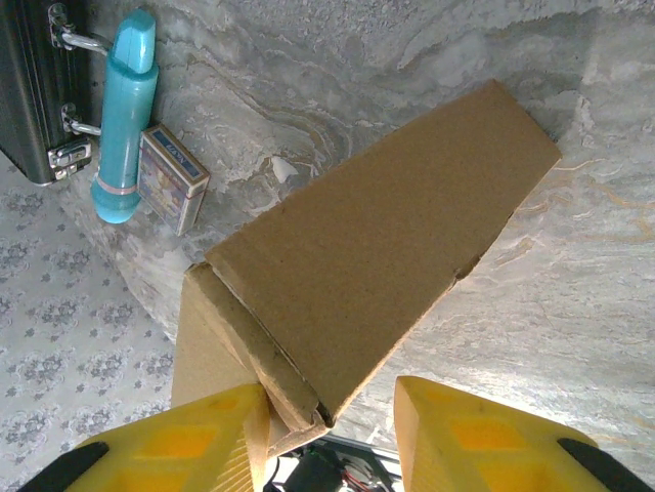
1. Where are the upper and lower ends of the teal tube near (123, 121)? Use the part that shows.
(138, 9) and (110, 223)
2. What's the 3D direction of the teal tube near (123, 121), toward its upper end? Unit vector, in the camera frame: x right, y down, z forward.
(0.47, -0.46, -0.75)
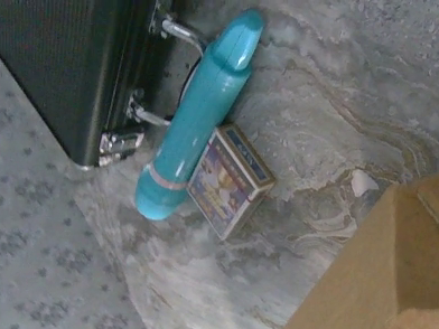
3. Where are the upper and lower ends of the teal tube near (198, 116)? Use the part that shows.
(257, 11) and (144, 216)
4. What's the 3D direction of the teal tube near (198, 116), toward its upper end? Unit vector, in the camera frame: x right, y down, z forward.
(0.40, -0.58, -0.71)
